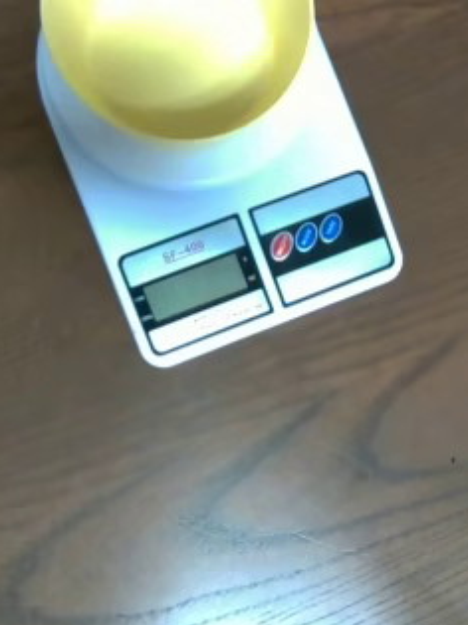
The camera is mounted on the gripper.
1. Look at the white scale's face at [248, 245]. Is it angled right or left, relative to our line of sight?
right
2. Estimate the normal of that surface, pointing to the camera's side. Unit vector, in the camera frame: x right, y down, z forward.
x=0.12, y=-0.03, z=-0.99
